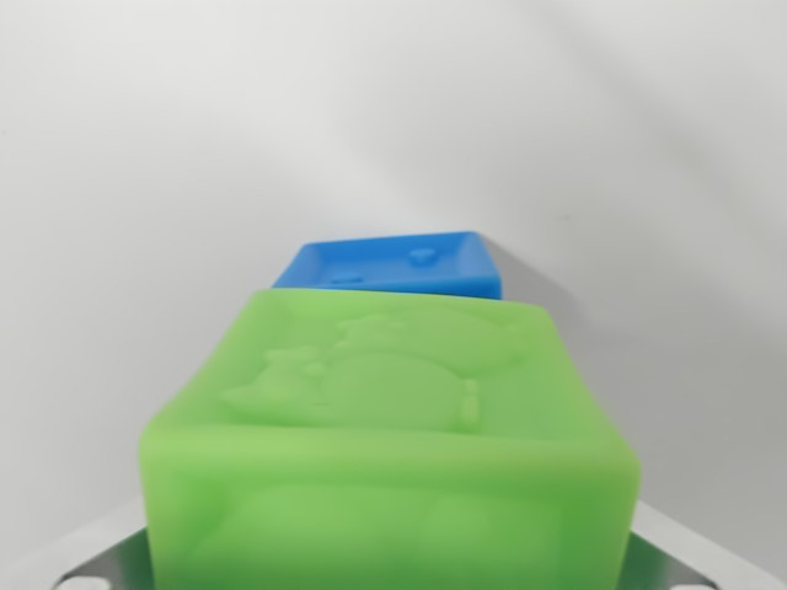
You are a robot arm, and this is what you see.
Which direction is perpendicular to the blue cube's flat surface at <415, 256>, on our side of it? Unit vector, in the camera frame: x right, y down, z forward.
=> (-0.10, -0.94, -0.32)
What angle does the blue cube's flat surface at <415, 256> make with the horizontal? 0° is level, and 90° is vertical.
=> 87 degrees
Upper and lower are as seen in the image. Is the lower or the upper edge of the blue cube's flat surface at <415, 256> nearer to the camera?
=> The lower edge
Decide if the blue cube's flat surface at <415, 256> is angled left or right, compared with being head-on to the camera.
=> Left
